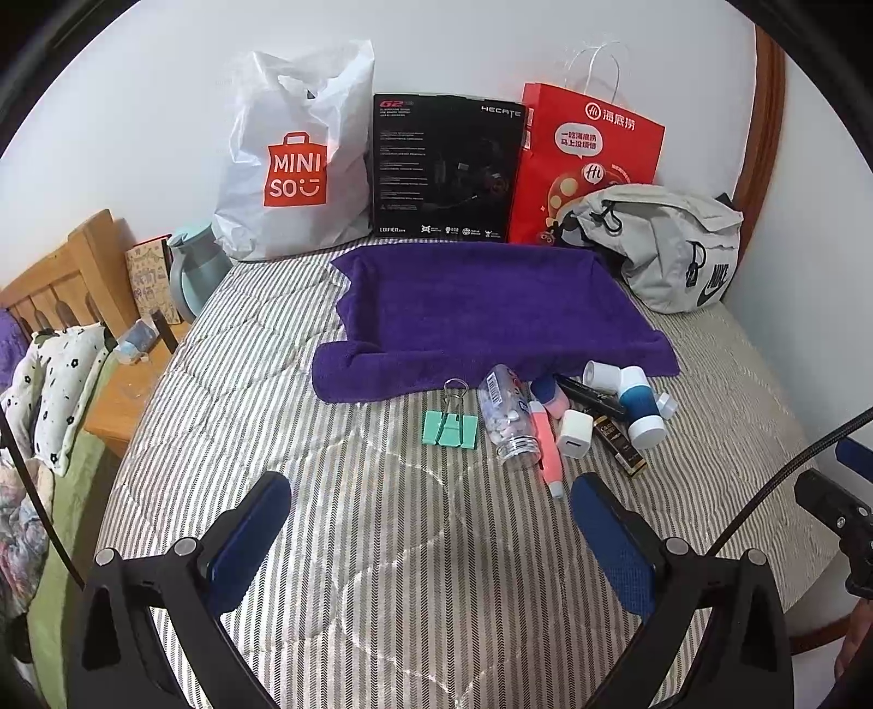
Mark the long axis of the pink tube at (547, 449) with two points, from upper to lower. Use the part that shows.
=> (536, 400) and (557, 498)
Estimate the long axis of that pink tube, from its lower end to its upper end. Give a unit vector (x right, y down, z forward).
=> x=-0.03, y=-0.72, z=0.69
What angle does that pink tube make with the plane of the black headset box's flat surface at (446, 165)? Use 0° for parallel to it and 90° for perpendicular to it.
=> 88°
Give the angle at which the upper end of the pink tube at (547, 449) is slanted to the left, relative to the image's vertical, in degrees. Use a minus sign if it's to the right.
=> 12
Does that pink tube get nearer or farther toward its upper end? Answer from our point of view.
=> Farther
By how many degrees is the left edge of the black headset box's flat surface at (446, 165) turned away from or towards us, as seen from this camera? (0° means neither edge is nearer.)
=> Towards by 3°
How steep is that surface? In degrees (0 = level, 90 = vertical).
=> 89°
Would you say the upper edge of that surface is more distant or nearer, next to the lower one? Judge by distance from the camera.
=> Nearer
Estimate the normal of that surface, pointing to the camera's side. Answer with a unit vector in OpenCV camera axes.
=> x=0.02, y=0.69, z=-0.72
